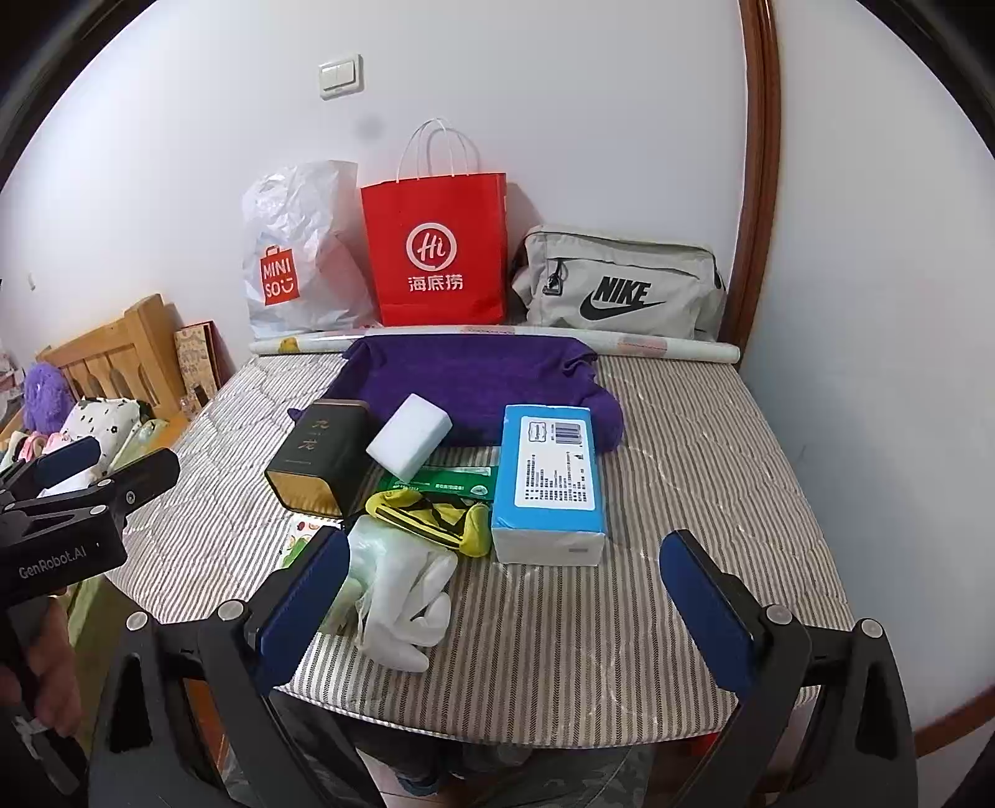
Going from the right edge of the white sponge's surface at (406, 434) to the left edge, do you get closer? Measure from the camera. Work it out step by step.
Normal (right, down, forward): (-0.10, -0.46, -0.88)
Result: no

